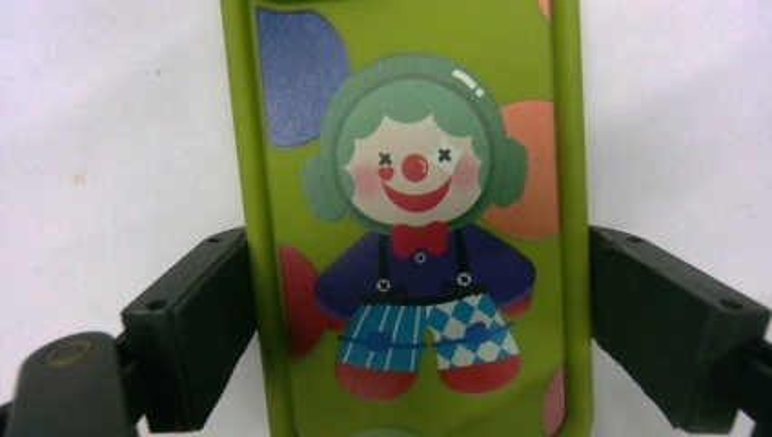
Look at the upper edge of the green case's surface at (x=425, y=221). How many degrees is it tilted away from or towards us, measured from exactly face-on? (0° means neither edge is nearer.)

6° towards us.

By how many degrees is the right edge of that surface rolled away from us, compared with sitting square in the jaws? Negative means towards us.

0

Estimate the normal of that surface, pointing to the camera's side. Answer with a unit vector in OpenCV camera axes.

x=0.00, y=0.09, z=-1.00

